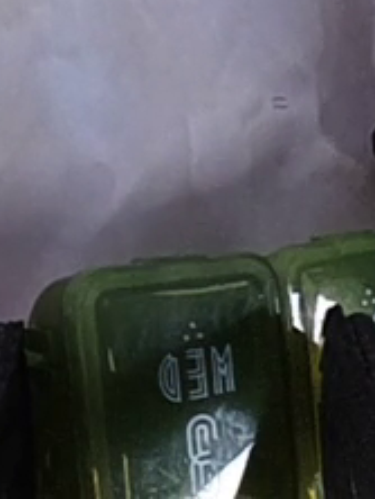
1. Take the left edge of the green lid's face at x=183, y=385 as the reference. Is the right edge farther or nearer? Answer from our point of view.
Farther
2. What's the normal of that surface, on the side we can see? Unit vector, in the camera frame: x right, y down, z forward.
[0.51, -0.02, -0.86]
